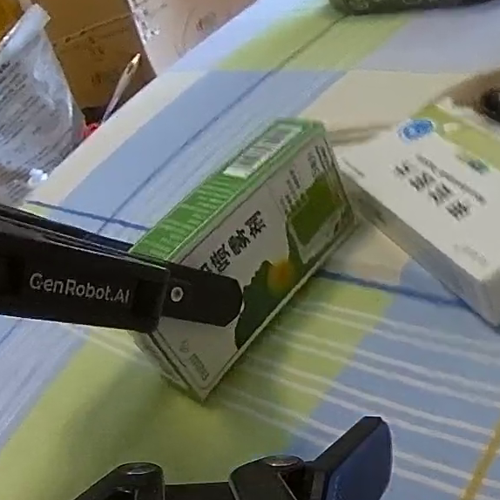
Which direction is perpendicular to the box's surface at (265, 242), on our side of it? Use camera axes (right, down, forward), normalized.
(0.62, 0.19, -0.76)
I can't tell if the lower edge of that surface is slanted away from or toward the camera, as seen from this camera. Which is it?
Away.
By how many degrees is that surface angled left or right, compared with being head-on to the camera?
40 degrees right.
